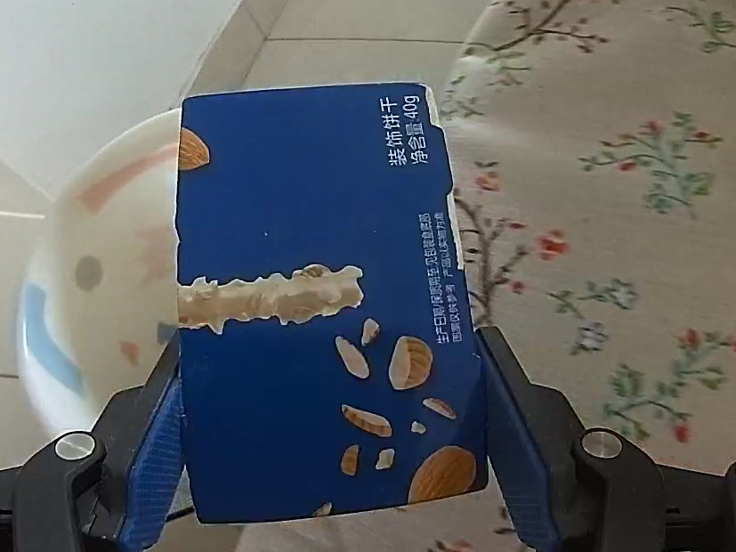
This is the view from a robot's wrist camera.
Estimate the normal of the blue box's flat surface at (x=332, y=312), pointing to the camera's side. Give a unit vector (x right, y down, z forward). [0.13, -0.18, -0.98]
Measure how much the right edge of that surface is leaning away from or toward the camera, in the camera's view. away by 4 degrees
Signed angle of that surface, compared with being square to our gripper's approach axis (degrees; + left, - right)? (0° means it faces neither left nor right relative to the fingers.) -5
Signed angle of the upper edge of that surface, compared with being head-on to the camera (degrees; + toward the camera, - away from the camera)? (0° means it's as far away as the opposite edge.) -6
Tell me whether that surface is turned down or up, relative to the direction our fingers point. up
